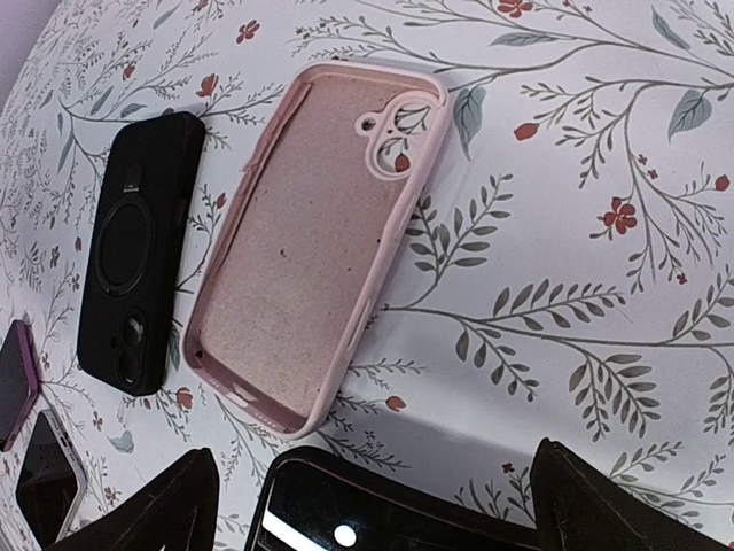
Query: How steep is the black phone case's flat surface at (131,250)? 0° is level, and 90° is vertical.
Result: 1 degree
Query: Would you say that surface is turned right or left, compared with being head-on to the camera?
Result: left
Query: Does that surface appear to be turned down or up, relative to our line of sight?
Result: up
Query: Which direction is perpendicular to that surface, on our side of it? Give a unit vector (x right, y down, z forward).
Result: (-0.30, -0.13, -0.95)
